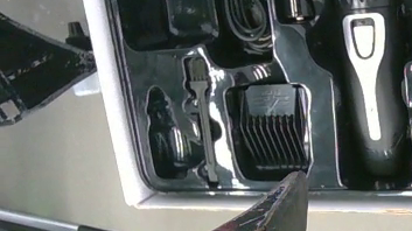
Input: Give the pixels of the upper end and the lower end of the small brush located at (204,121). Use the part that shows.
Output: (195,57) and (214,185)
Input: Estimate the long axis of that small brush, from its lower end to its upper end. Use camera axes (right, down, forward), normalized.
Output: x=-0.13, y=-0.98, z=-0.17
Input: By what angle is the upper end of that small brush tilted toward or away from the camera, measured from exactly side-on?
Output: Toward the camera by 10 degrees
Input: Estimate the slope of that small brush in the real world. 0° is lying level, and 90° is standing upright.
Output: 1 degree
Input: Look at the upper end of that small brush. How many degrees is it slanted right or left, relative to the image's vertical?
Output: Left by 8 degrees
